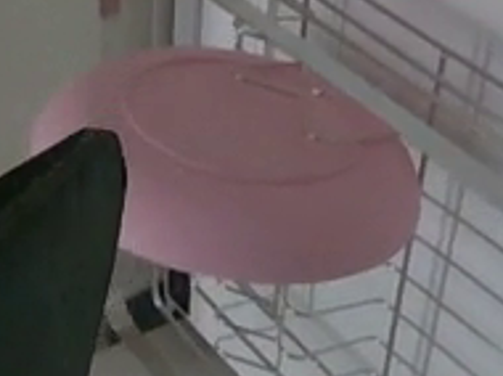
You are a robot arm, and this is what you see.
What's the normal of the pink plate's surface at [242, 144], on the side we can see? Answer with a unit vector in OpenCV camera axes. x=0.16, y=-0.83, z=-0.54
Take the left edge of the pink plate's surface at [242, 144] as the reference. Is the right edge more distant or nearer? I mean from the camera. more distant
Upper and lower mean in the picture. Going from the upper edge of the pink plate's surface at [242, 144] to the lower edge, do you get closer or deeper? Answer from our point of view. closer
